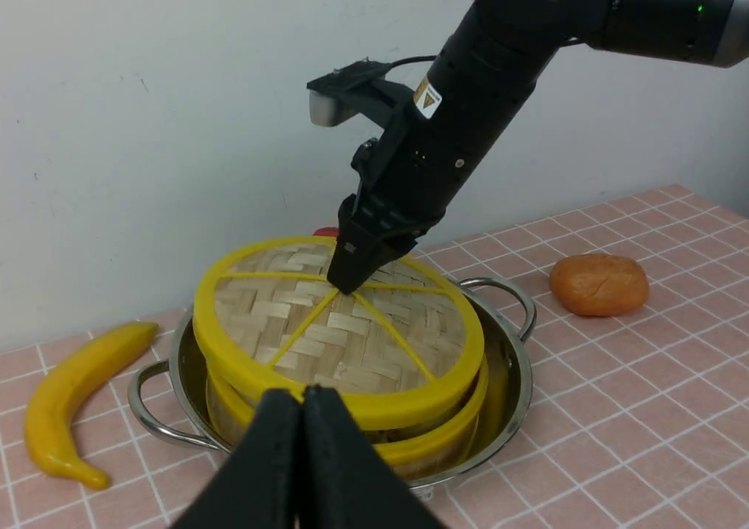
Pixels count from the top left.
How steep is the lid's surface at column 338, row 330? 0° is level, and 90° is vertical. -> 9°.
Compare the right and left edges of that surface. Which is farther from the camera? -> The right edge.
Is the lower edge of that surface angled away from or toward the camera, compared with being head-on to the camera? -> Toward the camera.
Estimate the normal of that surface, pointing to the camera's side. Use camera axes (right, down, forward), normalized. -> [0.18, -0.75, -0.63]
